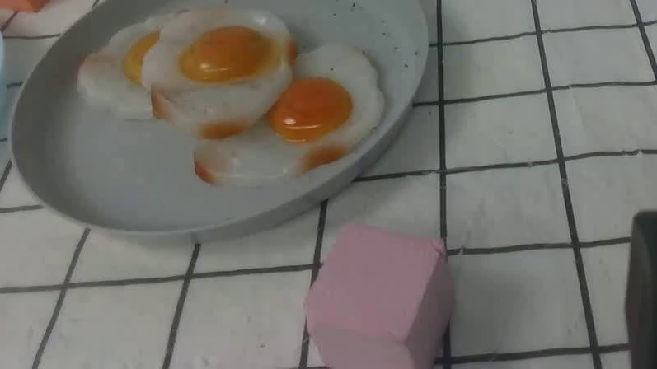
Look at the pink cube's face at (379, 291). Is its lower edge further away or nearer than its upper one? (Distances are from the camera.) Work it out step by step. Normal (right, down, forward): (-0.25, -0.59, -0.77)
Result: nearer
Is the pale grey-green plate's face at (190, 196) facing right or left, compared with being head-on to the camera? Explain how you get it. Normal (right, down, forward): (-0.24, -0.56, -0.79)
Result: left
